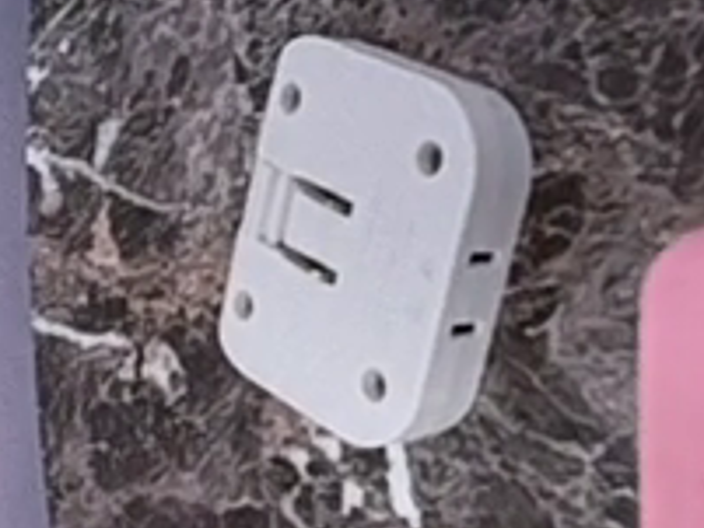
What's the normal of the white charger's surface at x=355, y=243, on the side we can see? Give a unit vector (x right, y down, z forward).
[-0.71, 0.03, -0.70]
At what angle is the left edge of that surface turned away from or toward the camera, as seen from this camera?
Away by 45°.
